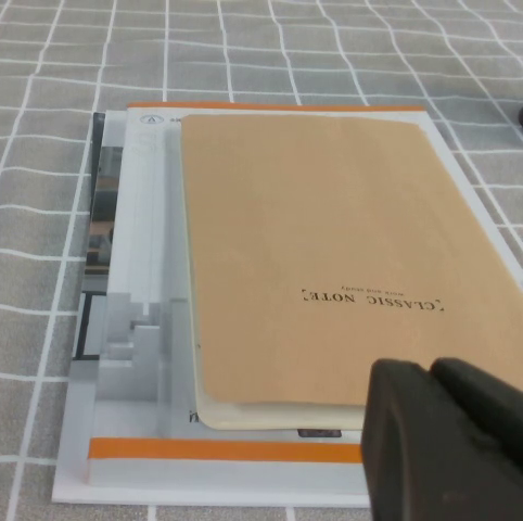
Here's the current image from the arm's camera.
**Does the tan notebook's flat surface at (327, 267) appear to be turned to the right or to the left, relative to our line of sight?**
Right

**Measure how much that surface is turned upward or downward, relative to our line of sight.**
52 deg up

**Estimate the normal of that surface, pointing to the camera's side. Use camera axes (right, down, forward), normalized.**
(0.12, -0.78, -0.62)

